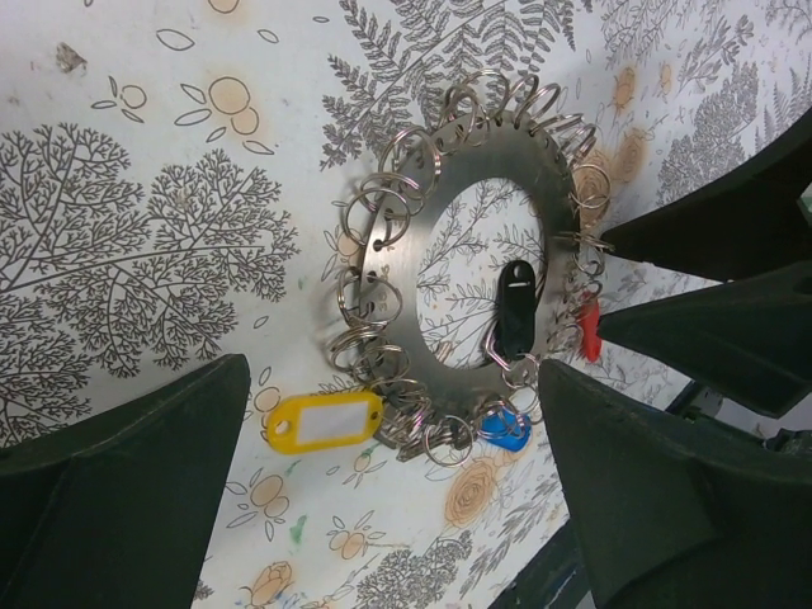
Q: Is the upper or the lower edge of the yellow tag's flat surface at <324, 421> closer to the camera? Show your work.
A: Normal (right, down, forward): [0.59, 0.29, -0.75]
Result: upper
